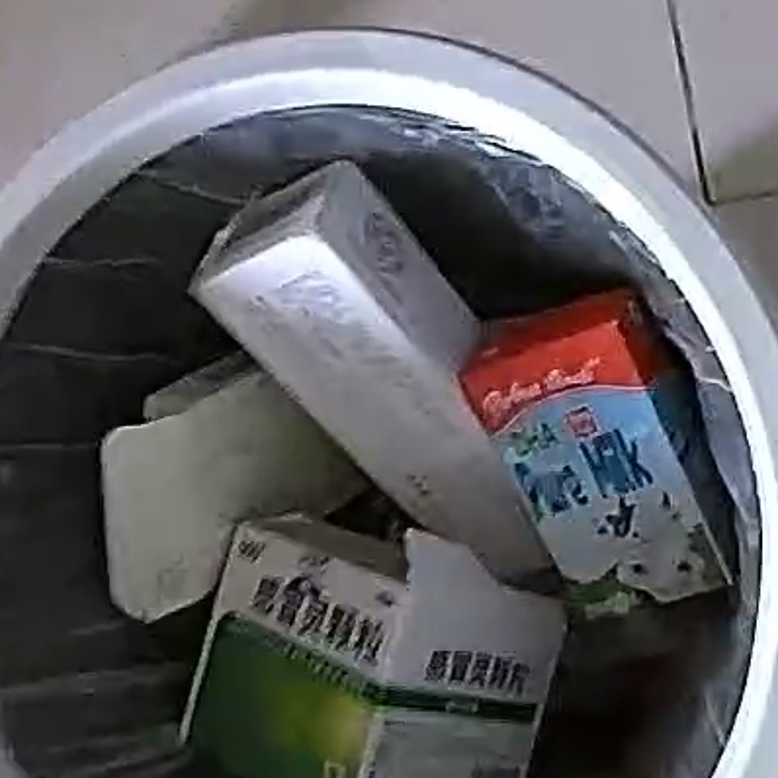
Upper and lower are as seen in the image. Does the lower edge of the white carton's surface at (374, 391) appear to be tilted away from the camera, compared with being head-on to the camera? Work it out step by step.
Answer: Normal (right, down, forward): [-0.19, 0.70, -0.69]
Result: Yes.
